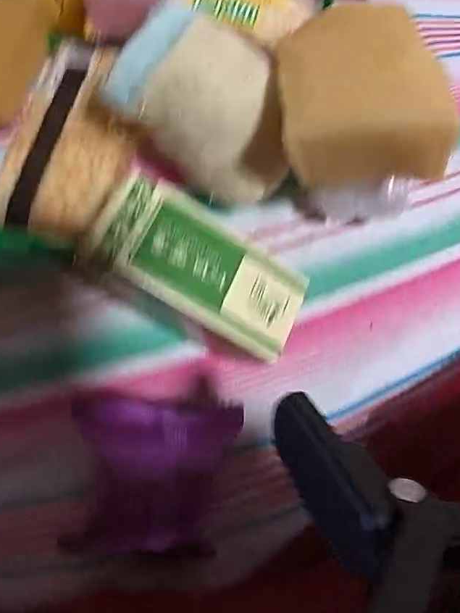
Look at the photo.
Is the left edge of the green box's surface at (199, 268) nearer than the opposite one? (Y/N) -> Y
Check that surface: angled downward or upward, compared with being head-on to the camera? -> up
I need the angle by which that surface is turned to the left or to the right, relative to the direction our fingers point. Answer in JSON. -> {"direction": "right", "degrees": 8}
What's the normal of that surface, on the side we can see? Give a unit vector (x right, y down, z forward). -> [0.40, -0.09, -0.91]
